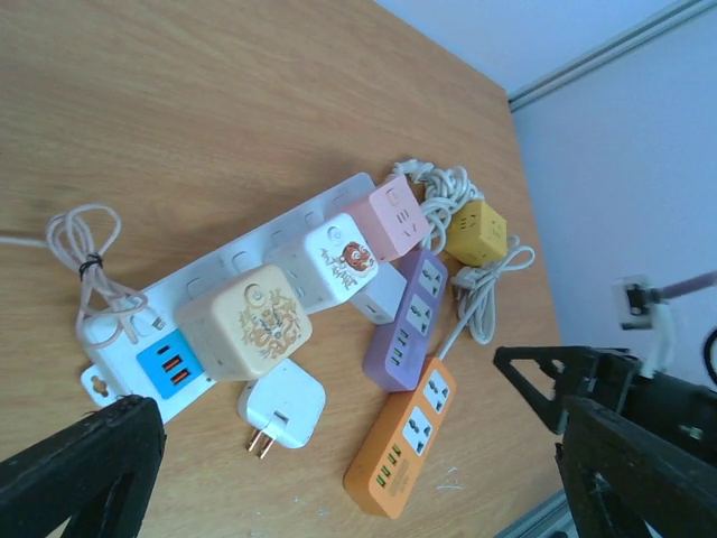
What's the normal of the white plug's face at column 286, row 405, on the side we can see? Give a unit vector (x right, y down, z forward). x=0.66, y=-0.24, z=-0.71
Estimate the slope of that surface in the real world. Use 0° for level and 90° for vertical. 1 deg
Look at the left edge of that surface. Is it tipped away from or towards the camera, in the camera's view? towards the camera
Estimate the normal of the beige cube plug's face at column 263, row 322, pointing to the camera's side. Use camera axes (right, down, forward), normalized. x=0.67, y=-0.22, z=-0.71
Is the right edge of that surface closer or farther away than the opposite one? farther away
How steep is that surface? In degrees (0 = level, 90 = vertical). 1 deg
